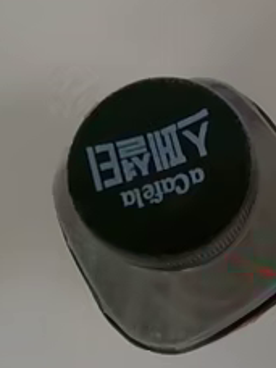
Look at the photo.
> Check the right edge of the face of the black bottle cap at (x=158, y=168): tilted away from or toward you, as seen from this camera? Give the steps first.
Normal (right, down, forward): x=-0.18, y=-0.21, z=-0.96
Result: Toward.
